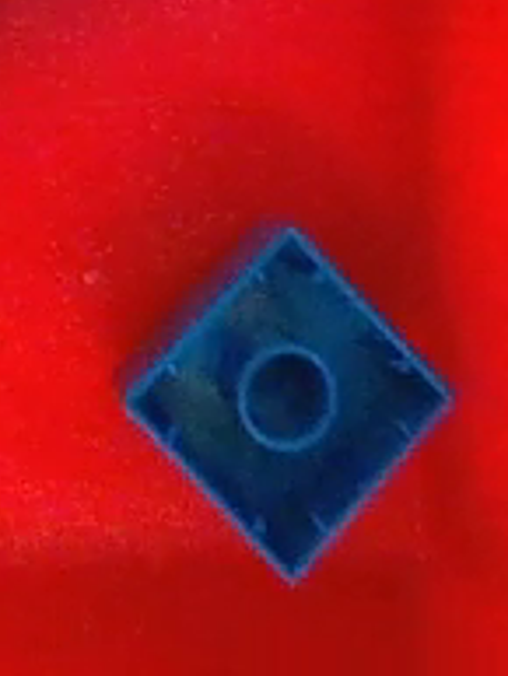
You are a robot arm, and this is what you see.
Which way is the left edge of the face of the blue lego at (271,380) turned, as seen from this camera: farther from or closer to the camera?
closer to the camera
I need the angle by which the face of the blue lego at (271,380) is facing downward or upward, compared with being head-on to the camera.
6° downward
